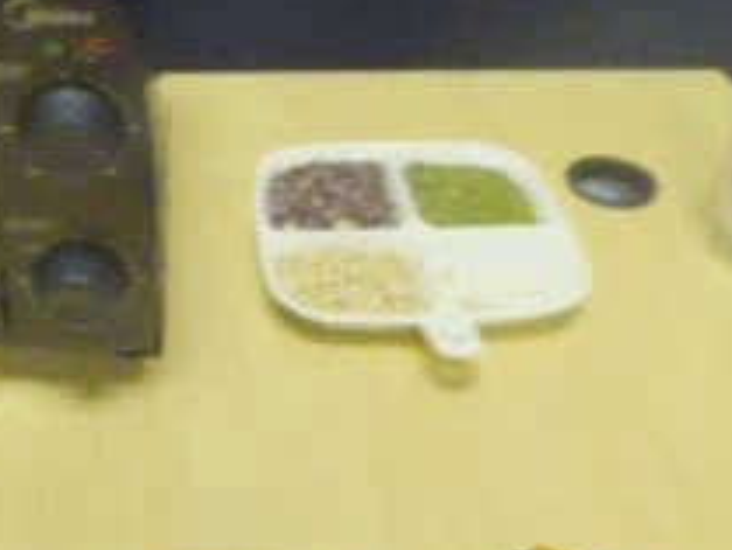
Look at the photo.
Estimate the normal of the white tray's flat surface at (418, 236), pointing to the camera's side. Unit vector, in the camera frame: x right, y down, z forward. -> [0.06, -0.77, -0.63]
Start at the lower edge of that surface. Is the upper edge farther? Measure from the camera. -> Yes.
